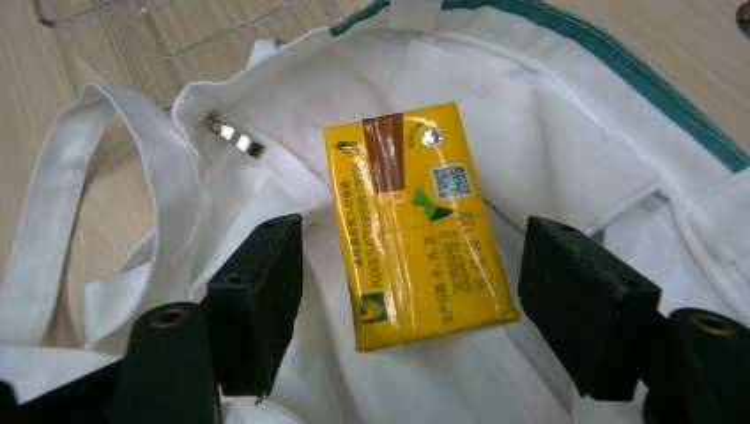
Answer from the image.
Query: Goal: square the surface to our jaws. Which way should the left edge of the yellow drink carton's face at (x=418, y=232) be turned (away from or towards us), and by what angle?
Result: Turn it towards us by 7 degrees.
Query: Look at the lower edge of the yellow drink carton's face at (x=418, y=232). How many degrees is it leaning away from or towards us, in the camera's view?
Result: Towards us by 17 degrees.
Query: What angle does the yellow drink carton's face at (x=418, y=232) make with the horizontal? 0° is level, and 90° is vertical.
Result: 4 degrees.
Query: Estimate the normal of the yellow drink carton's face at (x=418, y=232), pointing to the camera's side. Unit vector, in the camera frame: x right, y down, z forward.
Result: x=-0.12, y=-0.34, z=-0.93
